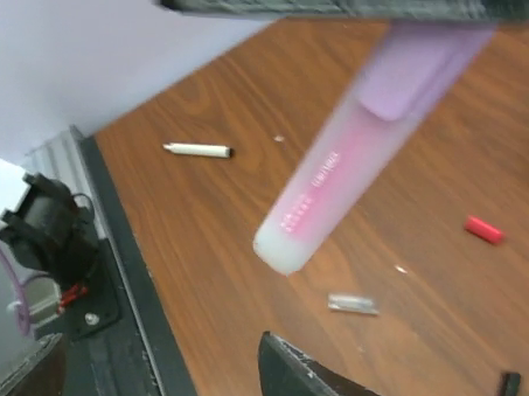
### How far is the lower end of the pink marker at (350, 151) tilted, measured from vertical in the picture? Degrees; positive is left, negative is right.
36

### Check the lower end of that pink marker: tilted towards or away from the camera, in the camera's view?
away

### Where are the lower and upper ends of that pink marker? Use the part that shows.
(268, 265) and (457, 5)

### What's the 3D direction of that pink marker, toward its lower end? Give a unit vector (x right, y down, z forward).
[-0.42, 0.71, 0.57]

